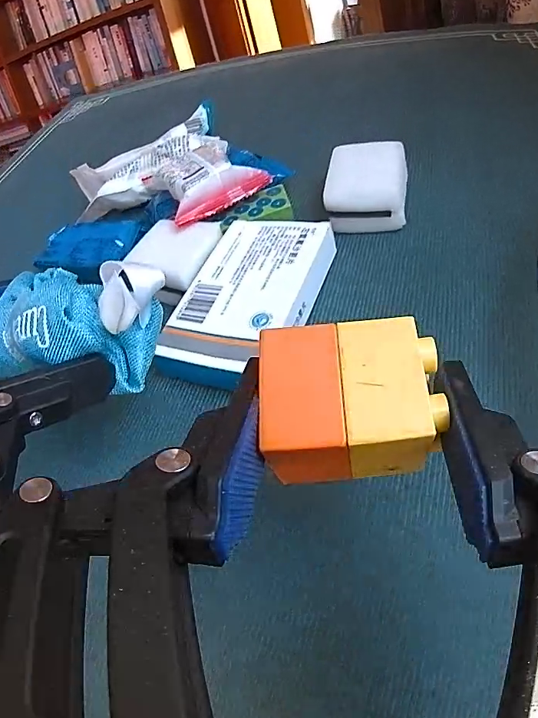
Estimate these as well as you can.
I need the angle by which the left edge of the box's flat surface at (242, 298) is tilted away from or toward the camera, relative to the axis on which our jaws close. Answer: 11° away.
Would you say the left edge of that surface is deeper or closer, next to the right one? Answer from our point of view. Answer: Deeper.
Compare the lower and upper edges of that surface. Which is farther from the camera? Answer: Upper.
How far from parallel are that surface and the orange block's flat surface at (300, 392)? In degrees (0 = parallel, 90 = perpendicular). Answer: 8°.
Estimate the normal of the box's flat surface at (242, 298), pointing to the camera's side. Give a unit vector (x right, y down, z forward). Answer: (-0.31, -0.57, -0.76)
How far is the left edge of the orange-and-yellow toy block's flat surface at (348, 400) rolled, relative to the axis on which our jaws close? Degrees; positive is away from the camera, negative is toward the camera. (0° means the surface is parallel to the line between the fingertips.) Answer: 2
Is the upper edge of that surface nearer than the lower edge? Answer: Nope.
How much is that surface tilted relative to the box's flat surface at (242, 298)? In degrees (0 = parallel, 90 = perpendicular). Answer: 9°.
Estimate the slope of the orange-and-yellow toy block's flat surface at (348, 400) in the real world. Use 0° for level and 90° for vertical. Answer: 9°.
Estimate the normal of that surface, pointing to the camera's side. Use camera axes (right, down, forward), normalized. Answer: (-0.18, -0.52, -0.84)
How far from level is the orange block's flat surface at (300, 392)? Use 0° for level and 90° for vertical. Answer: 8°.
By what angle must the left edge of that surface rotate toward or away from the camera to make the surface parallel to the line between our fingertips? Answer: Turn it 3° toward the camera.
